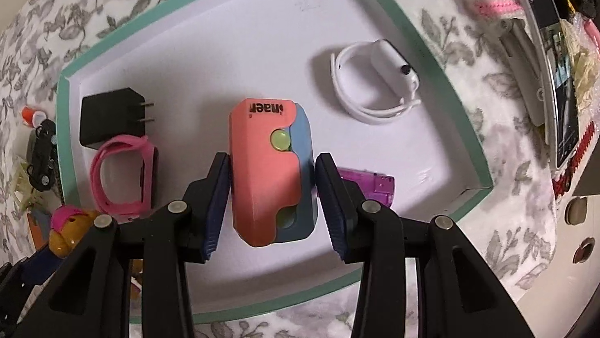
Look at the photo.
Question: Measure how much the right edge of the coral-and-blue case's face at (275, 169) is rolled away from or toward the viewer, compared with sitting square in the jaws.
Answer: away from the viewer by 11 degrees

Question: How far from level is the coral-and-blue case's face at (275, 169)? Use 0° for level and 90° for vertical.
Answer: 19 degrees

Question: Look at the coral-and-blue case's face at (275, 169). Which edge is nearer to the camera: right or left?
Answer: the left edge

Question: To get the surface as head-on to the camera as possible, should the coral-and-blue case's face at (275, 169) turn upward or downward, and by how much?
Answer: turn it downward by 5 degrees

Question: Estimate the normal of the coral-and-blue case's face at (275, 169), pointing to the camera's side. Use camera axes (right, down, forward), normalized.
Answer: x=0.31, y=-0.10, z=-0.95

